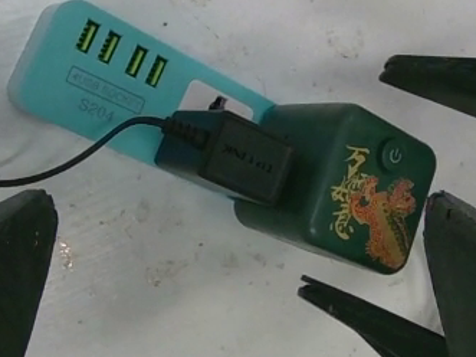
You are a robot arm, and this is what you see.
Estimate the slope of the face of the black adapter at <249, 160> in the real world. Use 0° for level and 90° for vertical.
4°
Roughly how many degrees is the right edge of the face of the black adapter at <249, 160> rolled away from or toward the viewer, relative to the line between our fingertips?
away from the viewer by 29°
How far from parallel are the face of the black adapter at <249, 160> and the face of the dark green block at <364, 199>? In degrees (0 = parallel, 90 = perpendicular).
2°
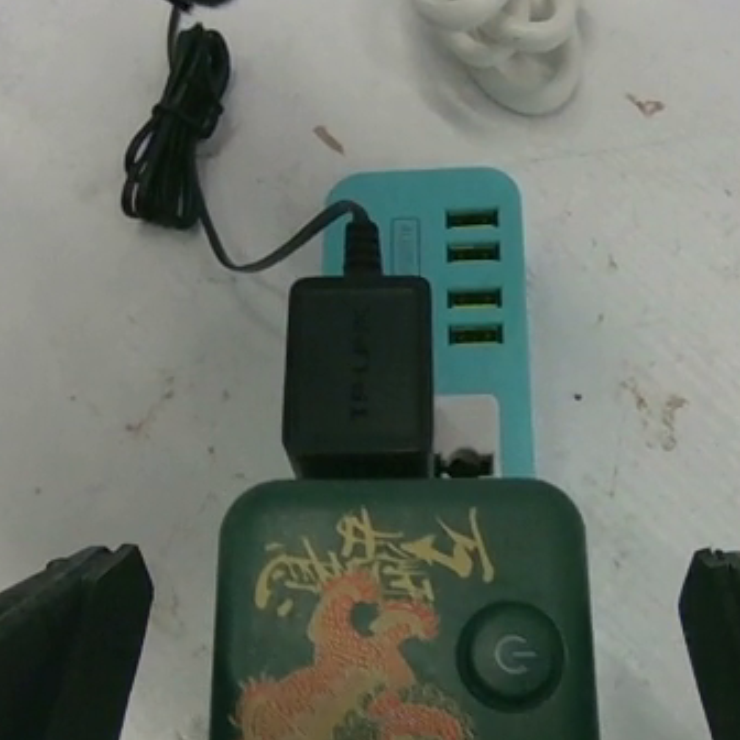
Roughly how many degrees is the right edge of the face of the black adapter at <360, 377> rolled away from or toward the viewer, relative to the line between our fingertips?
0°
